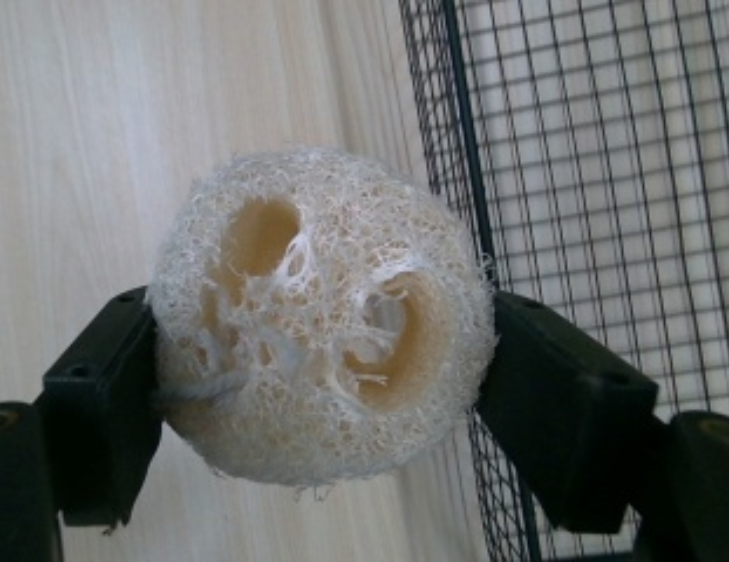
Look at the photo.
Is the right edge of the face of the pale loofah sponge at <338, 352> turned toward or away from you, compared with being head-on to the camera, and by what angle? away by 6 deg
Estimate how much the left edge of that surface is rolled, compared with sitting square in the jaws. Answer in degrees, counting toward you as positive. -2
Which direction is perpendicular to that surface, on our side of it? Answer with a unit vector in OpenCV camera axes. x=0.15, y=-0.11, z=-0.98
